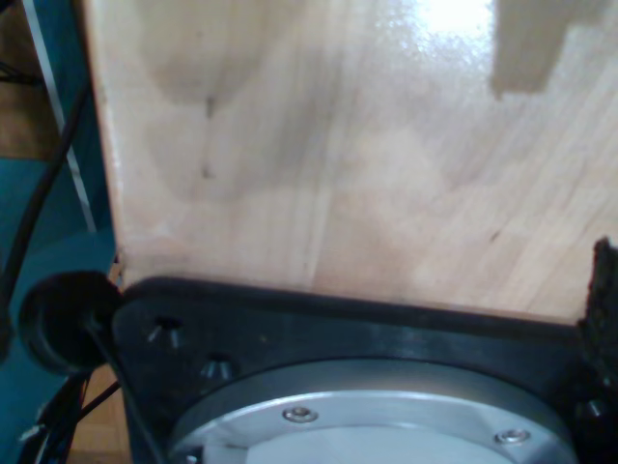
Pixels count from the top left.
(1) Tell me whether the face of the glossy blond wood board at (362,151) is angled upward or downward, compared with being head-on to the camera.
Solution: down
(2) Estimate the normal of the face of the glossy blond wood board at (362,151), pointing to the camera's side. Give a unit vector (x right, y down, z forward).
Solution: [-0.03, 0.68, -0.73]
